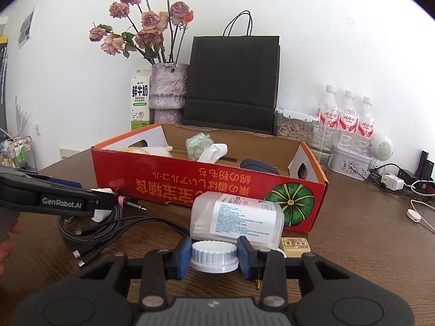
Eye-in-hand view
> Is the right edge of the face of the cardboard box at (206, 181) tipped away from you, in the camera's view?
no
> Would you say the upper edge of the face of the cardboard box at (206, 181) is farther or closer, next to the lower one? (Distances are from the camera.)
closer
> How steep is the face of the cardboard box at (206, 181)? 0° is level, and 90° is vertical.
87 degrees
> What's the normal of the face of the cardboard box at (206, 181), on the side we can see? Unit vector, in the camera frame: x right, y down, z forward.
(-0.25, 0.36, -0.90)
